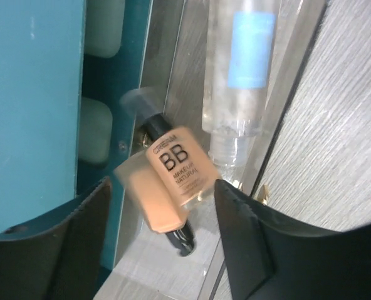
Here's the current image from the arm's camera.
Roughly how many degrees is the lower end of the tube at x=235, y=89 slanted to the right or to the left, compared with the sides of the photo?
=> Left by 7°
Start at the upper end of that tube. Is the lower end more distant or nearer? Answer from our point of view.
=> More distant
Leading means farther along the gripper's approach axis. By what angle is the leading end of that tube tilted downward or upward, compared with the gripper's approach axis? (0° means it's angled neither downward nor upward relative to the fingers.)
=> Up by 66°
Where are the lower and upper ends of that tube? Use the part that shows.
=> x=226, y=166 and x=246, y=0
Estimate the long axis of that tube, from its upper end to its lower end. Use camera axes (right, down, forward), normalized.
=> x=-0.04, y=0.90, z=0.43
